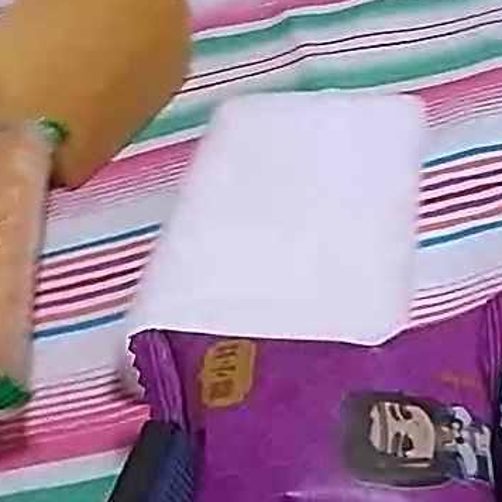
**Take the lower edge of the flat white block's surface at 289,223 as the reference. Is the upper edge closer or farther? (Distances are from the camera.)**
farther

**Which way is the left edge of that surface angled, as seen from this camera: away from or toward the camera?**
away

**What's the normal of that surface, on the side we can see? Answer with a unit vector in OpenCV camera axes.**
[-0.15, -0.74, -0.65]

